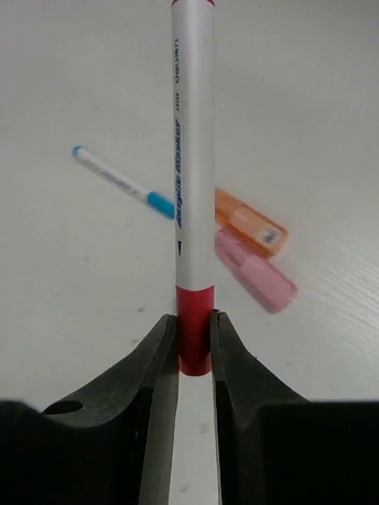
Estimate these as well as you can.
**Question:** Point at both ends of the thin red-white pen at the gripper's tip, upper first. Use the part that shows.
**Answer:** column 194, row 0 and column 194, row 374

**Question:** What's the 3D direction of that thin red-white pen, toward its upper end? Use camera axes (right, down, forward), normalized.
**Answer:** (0.00, -0.99, -0.13)

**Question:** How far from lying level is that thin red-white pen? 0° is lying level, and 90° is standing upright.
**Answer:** 24°

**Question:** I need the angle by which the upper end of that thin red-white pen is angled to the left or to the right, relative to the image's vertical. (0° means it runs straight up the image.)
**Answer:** 0°

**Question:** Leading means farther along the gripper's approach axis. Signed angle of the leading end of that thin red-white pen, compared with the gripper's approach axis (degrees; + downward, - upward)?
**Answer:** -49

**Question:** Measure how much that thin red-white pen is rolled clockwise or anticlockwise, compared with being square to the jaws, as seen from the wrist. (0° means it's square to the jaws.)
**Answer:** clockwise by 1°

